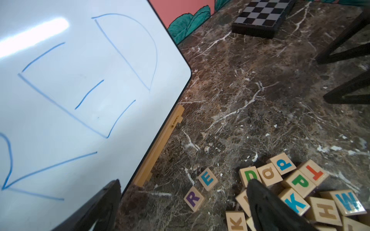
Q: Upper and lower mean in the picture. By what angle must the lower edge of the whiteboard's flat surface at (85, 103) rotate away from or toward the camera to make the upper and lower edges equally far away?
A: turn it toward the camera by 2°
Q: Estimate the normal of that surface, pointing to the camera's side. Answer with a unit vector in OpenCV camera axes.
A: (0.70, 0.11, -0.71)
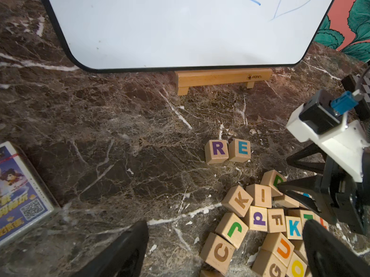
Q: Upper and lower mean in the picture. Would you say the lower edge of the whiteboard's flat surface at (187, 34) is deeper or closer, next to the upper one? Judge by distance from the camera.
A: deeper
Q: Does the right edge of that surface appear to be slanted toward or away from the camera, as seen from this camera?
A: away
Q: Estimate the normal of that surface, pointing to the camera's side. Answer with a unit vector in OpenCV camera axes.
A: (0.33, 0.70, -0.63)
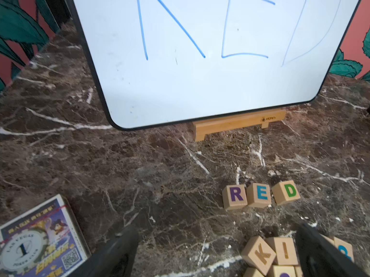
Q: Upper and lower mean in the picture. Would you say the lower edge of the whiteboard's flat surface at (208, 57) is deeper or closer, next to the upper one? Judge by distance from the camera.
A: deeper
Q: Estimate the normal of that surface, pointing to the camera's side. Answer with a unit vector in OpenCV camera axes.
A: (0.26, 0.56, -0.79)
